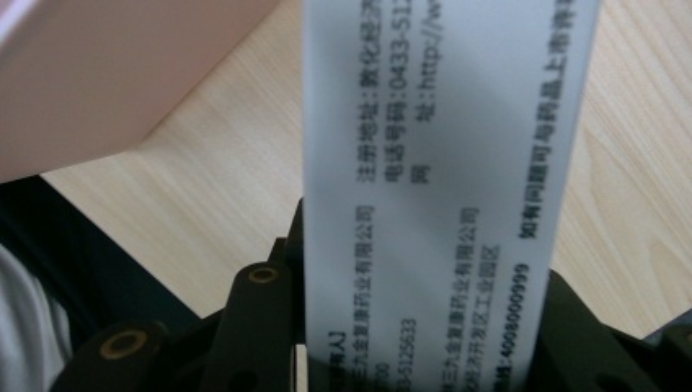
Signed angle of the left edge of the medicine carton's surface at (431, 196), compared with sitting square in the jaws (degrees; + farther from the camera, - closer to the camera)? 3
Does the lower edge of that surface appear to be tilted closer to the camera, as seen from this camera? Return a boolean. false
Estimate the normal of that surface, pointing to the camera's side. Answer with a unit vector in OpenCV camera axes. [-0.05, 0.29, -0.96]
